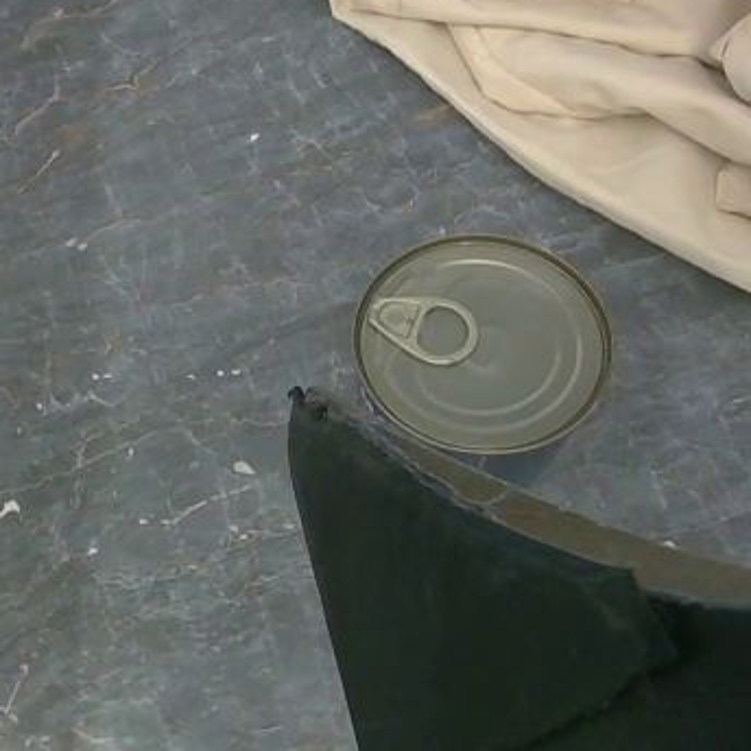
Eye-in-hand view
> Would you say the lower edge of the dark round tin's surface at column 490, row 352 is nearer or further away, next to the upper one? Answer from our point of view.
nearer
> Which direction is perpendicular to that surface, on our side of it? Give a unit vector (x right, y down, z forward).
x=0.03, y=-0.30, z=-0.95
